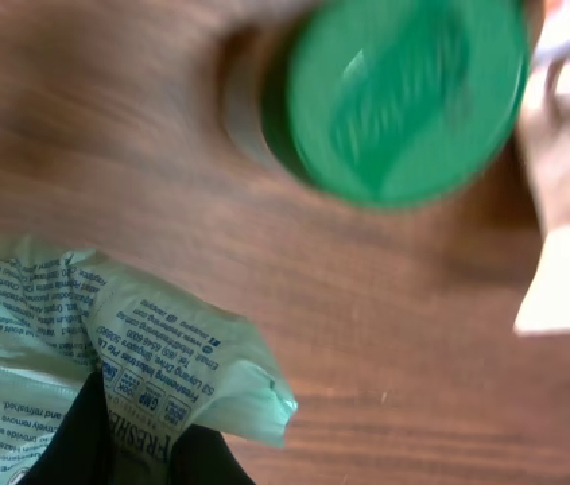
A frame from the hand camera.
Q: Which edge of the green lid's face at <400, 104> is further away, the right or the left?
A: right
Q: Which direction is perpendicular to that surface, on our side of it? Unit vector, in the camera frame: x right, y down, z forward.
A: x=0.31, y=0.29, z=-0.91
